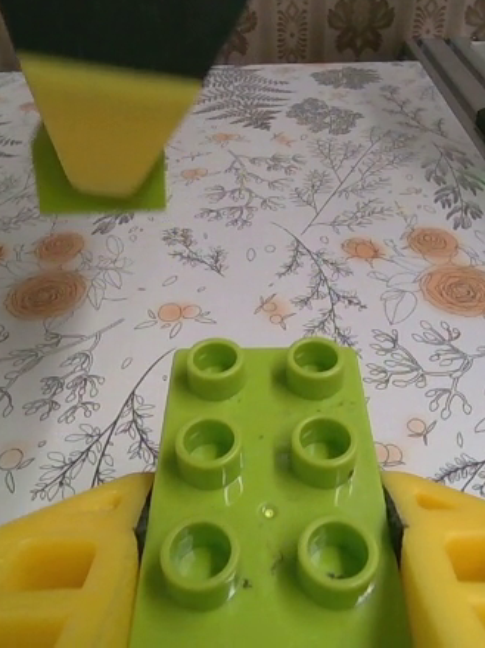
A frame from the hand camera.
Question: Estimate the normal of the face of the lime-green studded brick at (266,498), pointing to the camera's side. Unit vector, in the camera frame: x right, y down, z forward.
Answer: x=-0.04, y=-0.78, z=-0.63

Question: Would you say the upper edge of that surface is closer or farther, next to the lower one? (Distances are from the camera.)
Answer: farther

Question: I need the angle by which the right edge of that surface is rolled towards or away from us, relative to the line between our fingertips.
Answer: 0 degrees

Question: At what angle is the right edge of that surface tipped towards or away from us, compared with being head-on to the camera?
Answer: 1 degree towards us

